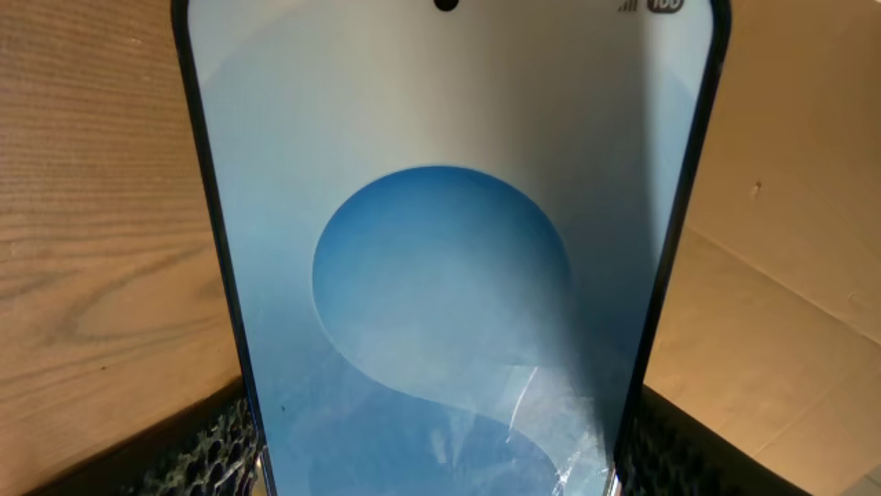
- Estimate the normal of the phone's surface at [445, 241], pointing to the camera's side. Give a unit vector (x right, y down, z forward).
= x=-0.05, y=0.38, z=-0.92
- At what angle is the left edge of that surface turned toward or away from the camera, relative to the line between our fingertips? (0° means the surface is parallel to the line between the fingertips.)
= away by 2°
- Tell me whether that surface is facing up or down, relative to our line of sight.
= down
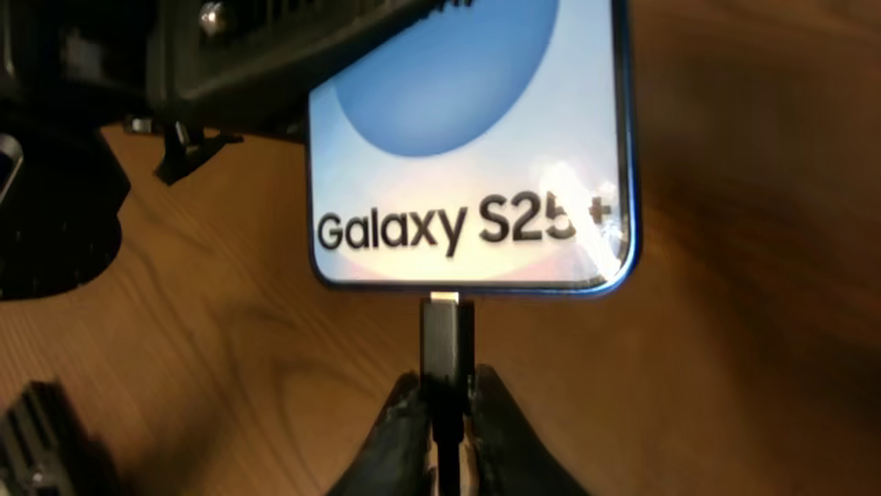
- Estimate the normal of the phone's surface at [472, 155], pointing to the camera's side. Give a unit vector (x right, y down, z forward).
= x=-0.44, y=0.00, z=-0.90
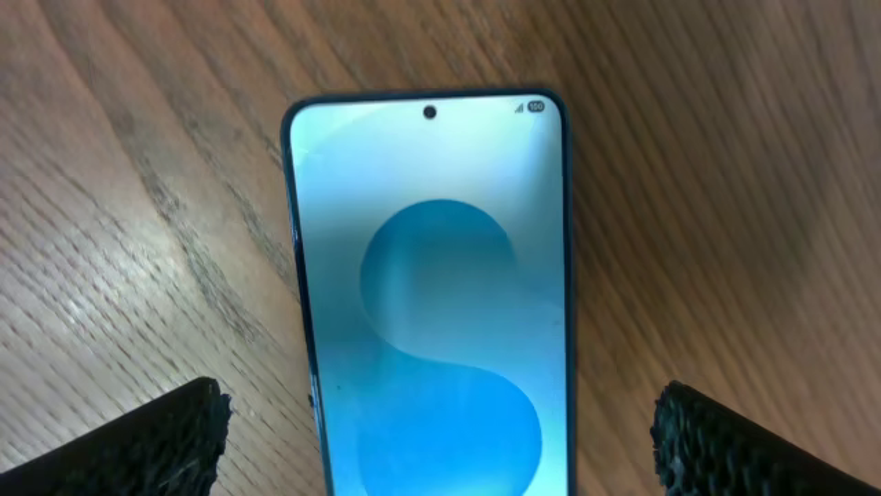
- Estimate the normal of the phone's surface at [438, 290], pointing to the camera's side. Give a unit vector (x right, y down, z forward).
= x=0.14, y=0.17, z=-0.98
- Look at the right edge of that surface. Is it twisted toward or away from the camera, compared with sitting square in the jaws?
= away
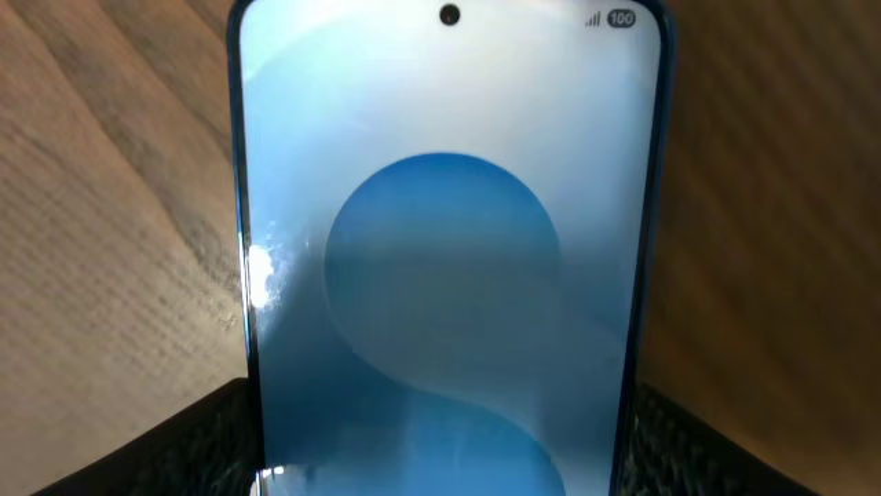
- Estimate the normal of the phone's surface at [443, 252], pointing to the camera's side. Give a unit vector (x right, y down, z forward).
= x=-0.01, y=0.17, z=-0.98
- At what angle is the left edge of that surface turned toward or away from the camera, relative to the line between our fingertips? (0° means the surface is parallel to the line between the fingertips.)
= 0°
